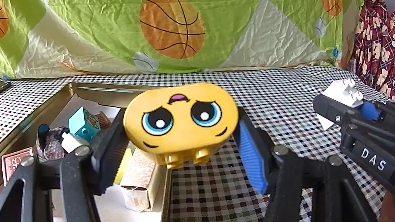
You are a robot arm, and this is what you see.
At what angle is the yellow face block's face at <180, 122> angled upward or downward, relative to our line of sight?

21° up

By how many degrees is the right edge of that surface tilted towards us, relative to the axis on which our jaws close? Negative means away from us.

-1

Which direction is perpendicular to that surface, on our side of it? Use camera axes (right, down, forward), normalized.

x=0.09, y=-0.41, z=-0.91

